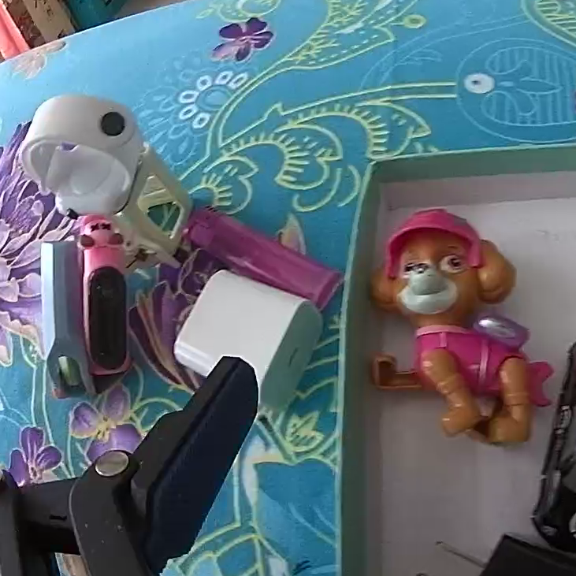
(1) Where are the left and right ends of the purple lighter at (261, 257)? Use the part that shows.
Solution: (188, 219) and (335, 293)
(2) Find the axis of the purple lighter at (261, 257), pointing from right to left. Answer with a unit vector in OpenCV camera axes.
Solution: [-0.79, -0.38, 0.48]
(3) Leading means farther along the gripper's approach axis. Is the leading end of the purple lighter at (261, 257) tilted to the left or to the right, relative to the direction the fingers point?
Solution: left
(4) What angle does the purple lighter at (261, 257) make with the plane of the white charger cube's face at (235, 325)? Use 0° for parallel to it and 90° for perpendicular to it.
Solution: 2 deg
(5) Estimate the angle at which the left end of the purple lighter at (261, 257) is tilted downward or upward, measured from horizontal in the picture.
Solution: 26 deg up
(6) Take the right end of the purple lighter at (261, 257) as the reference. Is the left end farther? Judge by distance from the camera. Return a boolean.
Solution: true
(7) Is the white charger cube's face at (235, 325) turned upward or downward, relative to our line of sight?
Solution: up
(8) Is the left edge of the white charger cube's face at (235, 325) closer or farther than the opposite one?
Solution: farther
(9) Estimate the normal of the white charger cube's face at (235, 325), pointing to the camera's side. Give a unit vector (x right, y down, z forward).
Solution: [-0.34, -0.46, -0.82]
